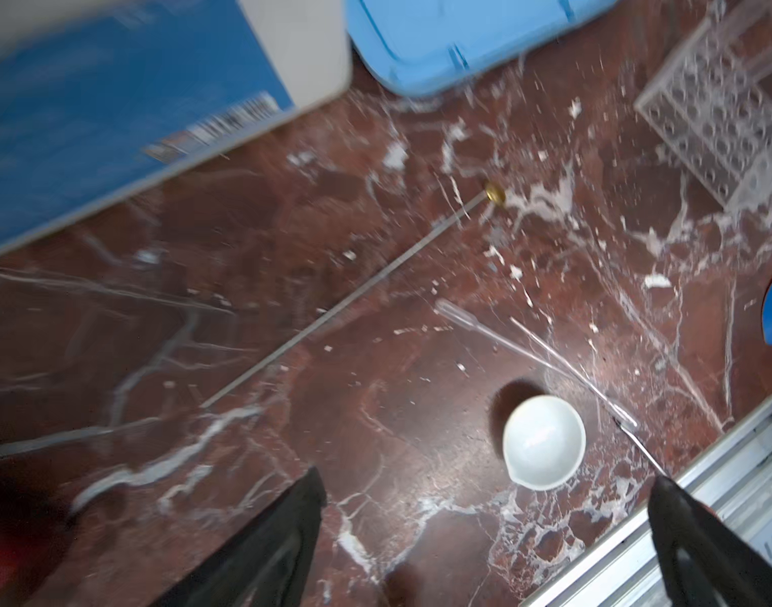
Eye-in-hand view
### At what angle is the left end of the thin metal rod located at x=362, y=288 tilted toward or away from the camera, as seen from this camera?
away from the camera by 4 degrees

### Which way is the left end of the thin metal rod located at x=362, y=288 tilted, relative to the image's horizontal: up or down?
down

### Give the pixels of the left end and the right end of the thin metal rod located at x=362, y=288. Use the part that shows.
x=204, y=409 and x=487, y=193

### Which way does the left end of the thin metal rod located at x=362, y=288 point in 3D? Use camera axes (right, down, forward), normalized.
[-0.80, 0.61, 0.03]

